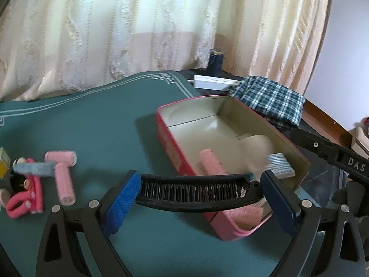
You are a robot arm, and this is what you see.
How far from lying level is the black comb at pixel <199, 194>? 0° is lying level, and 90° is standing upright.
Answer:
9 degrees
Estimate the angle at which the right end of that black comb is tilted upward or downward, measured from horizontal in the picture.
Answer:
Up by 3 degrees
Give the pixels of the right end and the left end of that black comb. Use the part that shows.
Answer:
<262, 186> and <135, 193>
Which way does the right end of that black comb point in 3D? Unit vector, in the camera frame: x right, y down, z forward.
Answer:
x=1.00, y=-0.05, z=-0.07
